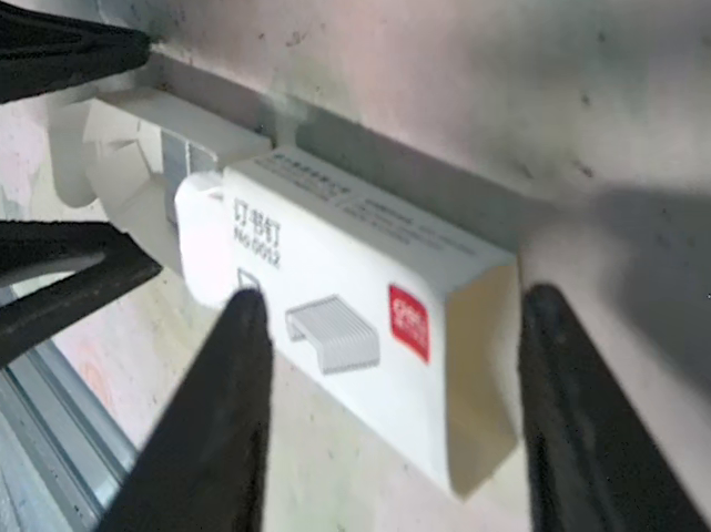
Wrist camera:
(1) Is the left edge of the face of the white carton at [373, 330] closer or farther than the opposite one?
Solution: Farther.
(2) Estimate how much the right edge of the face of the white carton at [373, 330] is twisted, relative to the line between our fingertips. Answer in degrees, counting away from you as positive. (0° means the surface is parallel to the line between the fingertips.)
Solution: -46
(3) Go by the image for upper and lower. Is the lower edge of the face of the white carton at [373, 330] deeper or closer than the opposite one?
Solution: Deeper.
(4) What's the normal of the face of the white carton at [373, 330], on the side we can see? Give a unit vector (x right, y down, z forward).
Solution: [-0.73, 0.38, -0.57]
